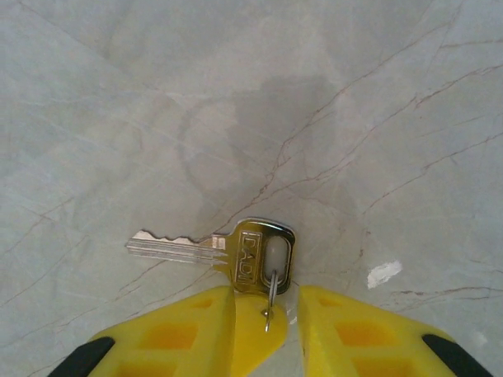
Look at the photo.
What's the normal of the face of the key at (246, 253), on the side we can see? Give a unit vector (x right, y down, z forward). [-0.16, 0.17, -0.97]
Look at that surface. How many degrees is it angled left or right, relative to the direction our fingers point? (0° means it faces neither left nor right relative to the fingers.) 7° left
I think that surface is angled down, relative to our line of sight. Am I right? Yes
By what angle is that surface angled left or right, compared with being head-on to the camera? 11° left
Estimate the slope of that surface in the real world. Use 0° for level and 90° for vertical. 5°
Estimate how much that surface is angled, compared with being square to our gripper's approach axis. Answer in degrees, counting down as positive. -18
